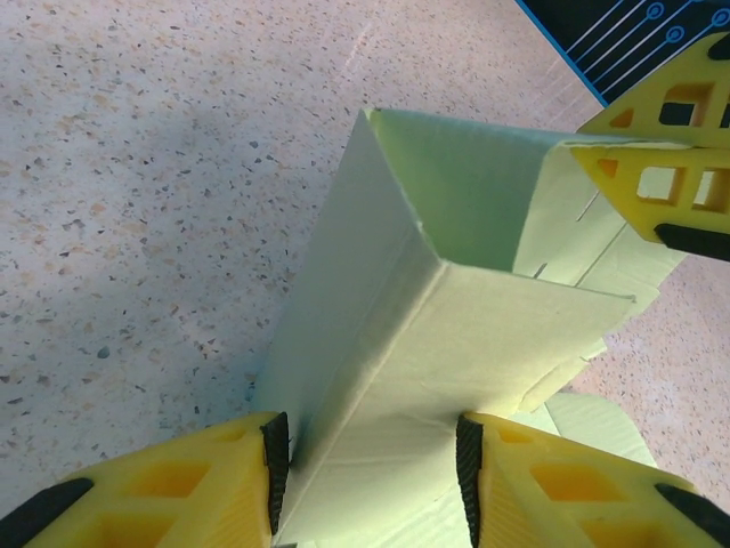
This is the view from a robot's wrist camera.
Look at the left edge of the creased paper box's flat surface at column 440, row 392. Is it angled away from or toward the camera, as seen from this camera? toward
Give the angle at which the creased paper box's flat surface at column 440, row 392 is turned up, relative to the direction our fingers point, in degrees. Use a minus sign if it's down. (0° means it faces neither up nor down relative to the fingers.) -16
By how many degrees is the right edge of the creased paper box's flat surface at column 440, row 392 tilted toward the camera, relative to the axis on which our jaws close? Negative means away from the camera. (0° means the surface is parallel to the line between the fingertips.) -18
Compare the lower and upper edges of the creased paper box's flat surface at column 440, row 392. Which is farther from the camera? lower
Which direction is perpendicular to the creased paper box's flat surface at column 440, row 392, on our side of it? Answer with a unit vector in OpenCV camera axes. x=0.30, y=0.65, z=-0.70
